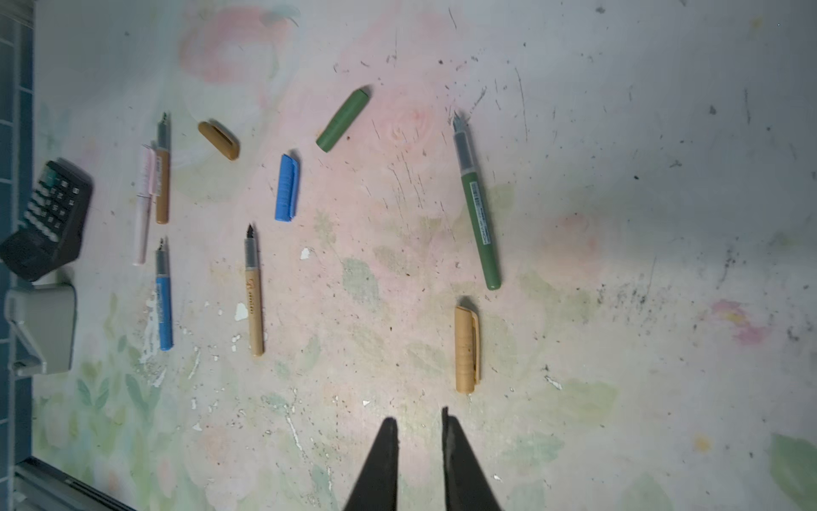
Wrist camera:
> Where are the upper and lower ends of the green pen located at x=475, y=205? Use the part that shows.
x=455, y=114 and x=495, y=289
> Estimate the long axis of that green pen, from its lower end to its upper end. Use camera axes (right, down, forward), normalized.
[-0.21, -0.97, 0.13]
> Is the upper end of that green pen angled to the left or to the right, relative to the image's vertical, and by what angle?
Left by 13°.
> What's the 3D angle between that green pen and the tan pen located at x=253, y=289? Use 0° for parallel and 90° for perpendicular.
8°.
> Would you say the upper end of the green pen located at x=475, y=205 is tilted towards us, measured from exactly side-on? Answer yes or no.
No.
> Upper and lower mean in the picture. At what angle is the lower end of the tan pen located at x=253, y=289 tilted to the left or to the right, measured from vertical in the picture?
Right by 4°.
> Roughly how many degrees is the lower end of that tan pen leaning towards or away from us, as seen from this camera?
0°.
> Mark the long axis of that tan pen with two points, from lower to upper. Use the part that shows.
x=257, y=356 and x=249, y=224
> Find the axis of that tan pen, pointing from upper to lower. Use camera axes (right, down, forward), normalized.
[0.08, 0.99, -0.07]
